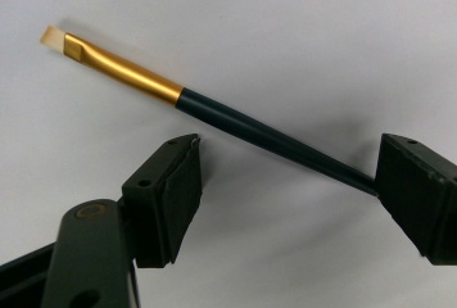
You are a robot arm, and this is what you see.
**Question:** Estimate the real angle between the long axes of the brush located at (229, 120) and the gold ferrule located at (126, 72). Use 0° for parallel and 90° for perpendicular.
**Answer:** 2°

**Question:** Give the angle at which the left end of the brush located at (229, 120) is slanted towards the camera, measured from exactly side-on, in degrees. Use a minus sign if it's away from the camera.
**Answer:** 7

